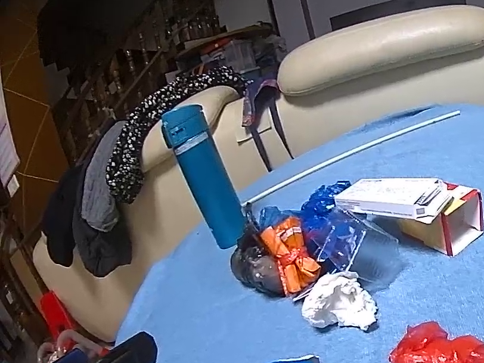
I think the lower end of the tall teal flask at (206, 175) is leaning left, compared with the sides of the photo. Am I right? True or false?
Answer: false
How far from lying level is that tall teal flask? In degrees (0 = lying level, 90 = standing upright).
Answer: 87 degrees
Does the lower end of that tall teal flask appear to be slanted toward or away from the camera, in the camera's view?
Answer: away
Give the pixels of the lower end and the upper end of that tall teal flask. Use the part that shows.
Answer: (236, 244) and (181, 104)
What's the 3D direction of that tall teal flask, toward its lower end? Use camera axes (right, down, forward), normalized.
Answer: x=0.39, y=0.89, z=0.25
